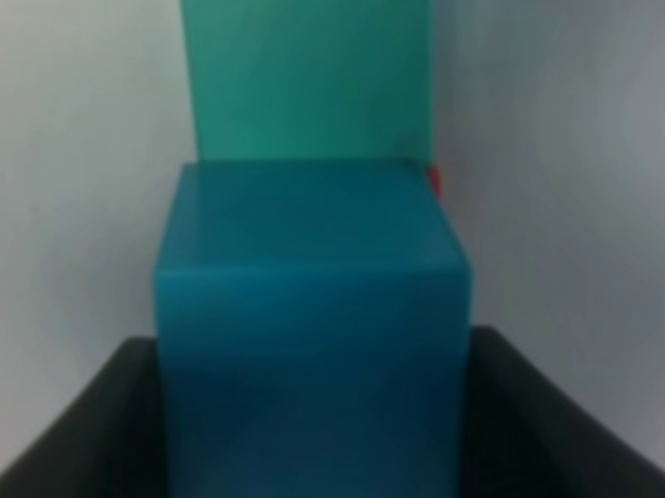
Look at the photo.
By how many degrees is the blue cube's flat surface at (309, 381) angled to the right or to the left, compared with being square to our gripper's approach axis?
1° to the left

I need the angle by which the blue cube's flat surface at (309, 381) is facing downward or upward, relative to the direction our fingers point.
5° upward

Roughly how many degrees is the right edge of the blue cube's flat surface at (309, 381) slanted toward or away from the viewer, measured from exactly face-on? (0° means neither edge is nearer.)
4° away from the viewer

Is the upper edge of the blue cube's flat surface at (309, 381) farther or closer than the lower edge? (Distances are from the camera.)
closer

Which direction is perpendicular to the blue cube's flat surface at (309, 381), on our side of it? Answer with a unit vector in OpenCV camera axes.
(0.08, 0.39, -0.92)

